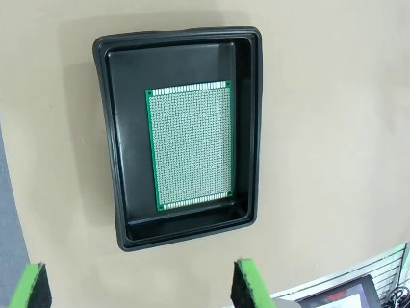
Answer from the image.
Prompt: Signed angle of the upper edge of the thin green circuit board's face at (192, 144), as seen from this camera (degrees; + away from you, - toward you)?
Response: -20

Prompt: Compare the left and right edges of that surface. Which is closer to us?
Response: left

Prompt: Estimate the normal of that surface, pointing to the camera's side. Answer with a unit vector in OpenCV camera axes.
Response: [0.36, 0.35, -0.87]

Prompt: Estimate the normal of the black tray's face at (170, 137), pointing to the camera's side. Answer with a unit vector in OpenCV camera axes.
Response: [0.36, 0.35, -0.87]

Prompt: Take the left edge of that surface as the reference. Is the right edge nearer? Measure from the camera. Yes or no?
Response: no

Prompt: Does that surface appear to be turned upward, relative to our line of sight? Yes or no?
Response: no

